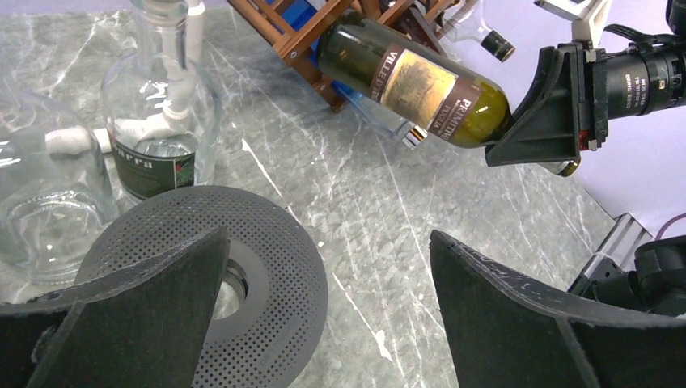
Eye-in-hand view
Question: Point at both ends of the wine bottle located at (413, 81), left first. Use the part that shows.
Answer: (323, 30) and (504, 133)

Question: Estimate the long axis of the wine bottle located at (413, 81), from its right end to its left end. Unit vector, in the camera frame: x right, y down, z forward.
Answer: (-0.84, -0.53, 0.13)

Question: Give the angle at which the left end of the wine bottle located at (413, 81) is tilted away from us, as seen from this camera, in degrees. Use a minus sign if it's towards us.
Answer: 7

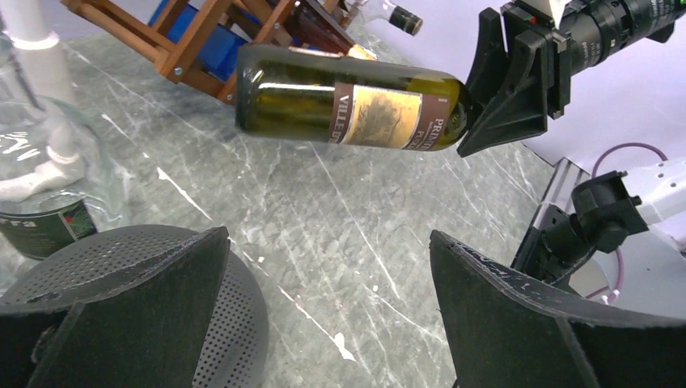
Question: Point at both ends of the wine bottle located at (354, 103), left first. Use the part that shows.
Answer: (235, 86) and (472, 121)

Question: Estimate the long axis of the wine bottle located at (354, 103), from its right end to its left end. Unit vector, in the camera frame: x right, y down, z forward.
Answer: (-0.96, -0.07, -0.25)

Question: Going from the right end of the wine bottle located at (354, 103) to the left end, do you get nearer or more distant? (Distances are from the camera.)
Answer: nearer

